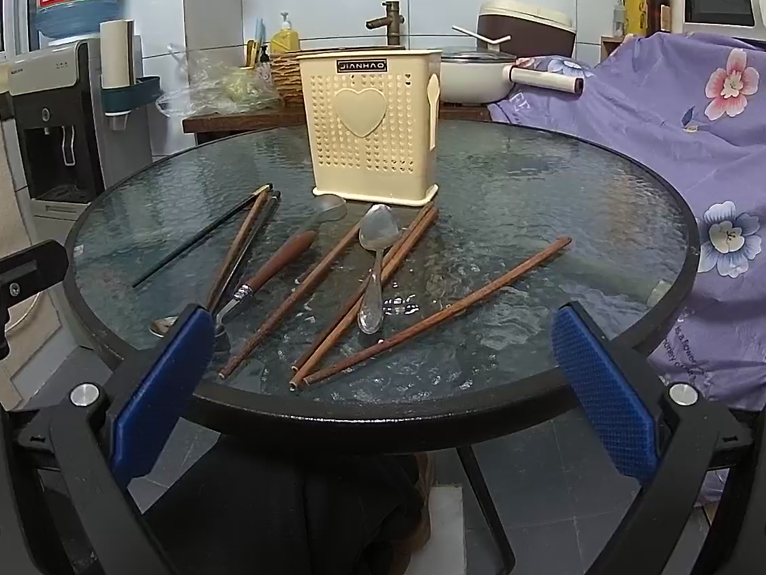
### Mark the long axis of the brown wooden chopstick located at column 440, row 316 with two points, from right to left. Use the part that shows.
column 570, row 238 and column 304, row 382

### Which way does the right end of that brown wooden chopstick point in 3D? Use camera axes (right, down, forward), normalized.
(0.82, -0.36, 0.44)

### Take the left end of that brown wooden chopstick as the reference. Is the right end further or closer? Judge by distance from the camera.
Further

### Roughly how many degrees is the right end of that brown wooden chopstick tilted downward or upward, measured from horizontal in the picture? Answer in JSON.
{"direction": "up", "degrees": 28}

